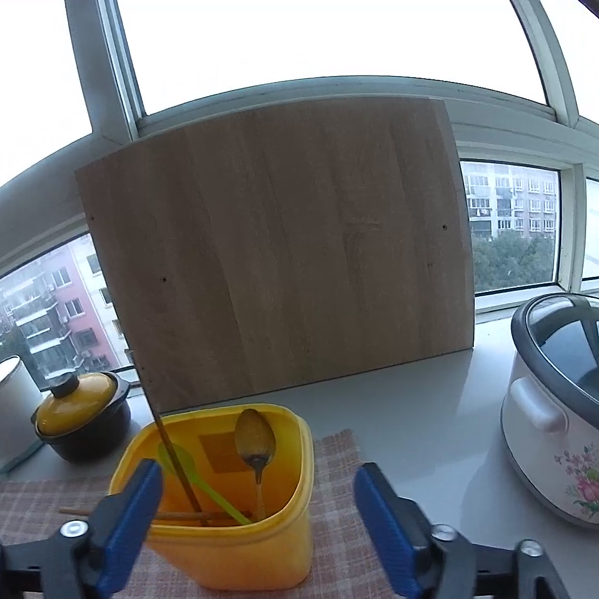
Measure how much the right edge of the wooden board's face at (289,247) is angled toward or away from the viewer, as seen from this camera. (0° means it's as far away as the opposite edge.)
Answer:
Away from the viewer by 5 degrees.
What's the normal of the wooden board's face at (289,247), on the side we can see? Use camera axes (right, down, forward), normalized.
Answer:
[0.12, 0.23, -0.97]
